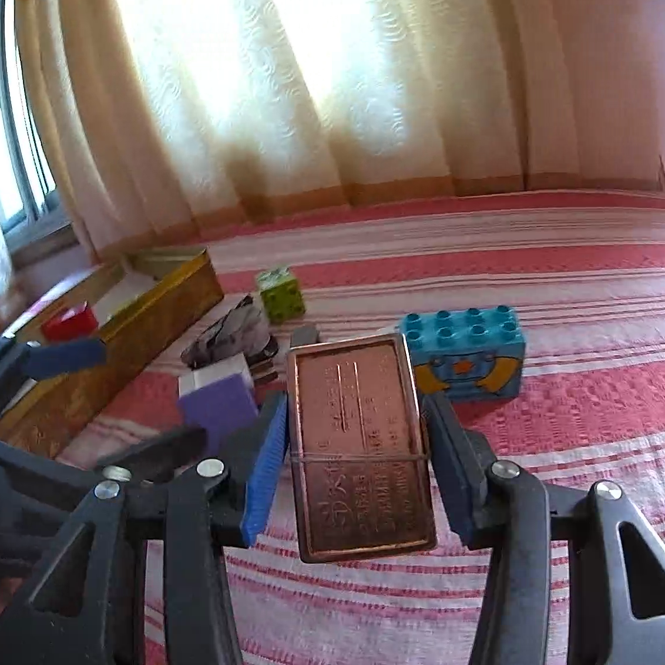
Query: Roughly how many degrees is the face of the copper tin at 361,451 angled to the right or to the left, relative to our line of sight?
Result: Left by 7°.
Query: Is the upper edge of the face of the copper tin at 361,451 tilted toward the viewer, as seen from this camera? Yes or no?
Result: No.
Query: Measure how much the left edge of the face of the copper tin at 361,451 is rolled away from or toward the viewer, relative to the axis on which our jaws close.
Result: Away by 8°.
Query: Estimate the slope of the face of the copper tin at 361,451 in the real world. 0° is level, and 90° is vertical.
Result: 23°.
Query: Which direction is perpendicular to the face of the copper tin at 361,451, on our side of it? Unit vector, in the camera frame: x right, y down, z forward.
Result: x=-0.19, y=-0.51, z=-0.84
